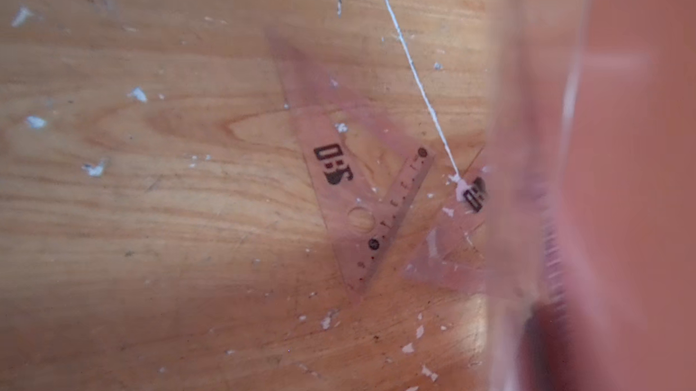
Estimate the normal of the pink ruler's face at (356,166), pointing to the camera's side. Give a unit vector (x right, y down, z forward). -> [0.20, -0.40, -0.89]
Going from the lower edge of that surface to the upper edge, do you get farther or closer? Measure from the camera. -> Farther.
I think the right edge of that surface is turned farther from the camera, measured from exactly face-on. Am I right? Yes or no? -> Yes.
